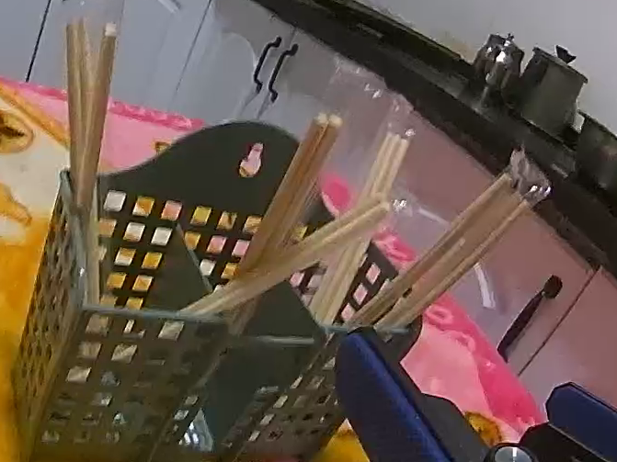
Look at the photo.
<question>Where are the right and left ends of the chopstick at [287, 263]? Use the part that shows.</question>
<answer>[387, 202] and [185, 320]</answer>
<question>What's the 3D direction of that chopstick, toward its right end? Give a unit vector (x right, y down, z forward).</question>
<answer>(0.84, -0.50, -0.21)</answer>
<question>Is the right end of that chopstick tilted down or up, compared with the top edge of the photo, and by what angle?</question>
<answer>Up by 30°.</answer>
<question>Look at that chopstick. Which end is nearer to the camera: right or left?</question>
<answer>Right.</answer>
